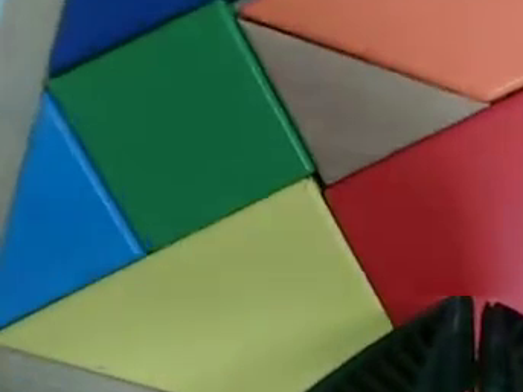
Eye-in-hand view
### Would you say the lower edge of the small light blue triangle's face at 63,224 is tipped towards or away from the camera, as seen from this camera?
away from the camera

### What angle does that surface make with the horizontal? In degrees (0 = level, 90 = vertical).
5°

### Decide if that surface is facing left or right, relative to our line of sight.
left

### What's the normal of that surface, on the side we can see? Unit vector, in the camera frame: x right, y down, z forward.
[-0.27, 0.15, -0.95]

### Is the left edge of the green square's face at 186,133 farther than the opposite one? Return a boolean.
true

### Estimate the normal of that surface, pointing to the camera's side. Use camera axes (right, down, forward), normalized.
[-0.24, 0.17, -0.96]

